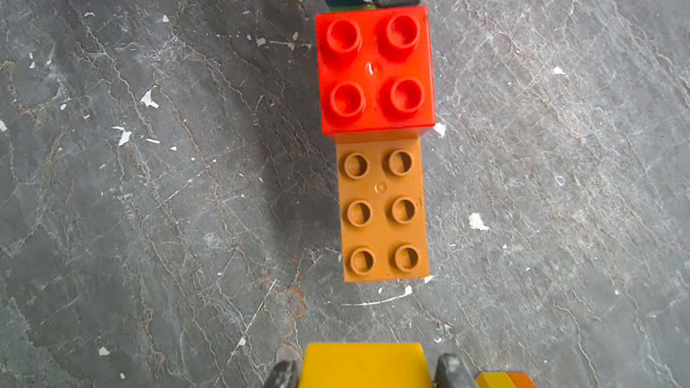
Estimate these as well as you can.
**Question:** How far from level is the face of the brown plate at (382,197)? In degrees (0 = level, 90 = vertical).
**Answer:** 10 deg

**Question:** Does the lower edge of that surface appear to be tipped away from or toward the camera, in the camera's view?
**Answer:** Away

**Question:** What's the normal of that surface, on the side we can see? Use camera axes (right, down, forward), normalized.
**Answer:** (-0.08, 0.14, -0.99)

